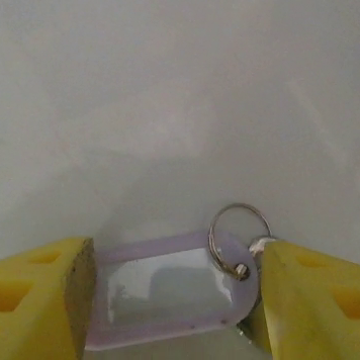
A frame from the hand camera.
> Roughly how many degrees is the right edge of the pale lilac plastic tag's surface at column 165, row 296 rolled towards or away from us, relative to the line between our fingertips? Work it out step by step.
Normal (right, down, forward): (0.04, -0.29, -0.96)
Line between the fingertips: (1.00, 0.01, 0.01)
Result: 2 degrees away from us.
